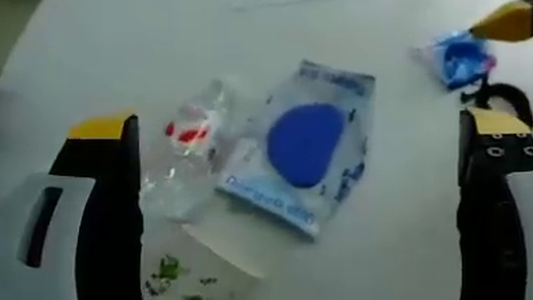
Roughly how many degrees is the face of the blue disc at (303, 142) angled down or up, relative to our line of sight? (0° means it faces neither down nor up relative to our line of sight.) 29 degrees up.
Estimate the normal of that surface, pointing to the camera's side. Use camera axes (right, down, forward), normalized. [0.04, -0.46, -0.89]
